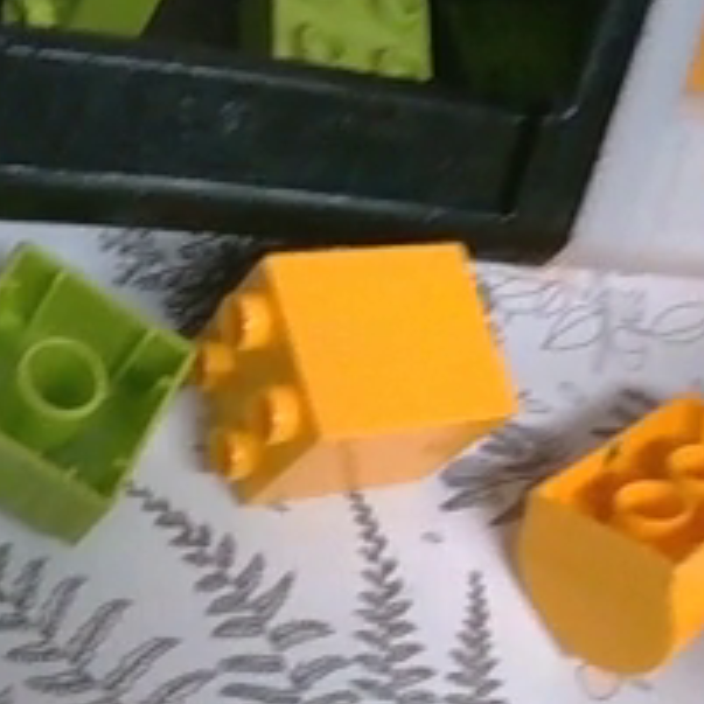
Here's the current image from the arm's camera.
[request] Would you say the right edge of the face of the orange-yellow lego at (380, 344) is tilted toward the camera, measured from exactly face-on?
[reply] Nope
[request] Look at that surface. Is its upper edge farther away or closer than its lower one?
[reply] Farther away
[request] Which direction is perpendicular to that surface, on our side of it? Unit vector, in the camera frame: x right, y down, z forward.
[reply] [0.45, -0.41, -0.79]
